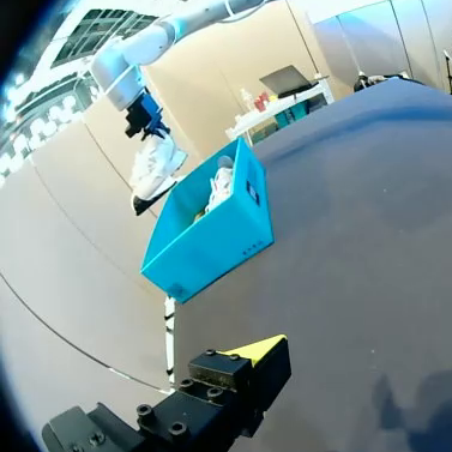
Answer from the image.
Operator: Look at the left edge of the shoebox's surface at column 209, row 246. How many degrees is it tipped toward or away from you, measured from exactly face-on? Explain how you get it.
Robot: Normal (right, down, forward): (-0.01, 0.60, -0.80)
Result: away by 4°
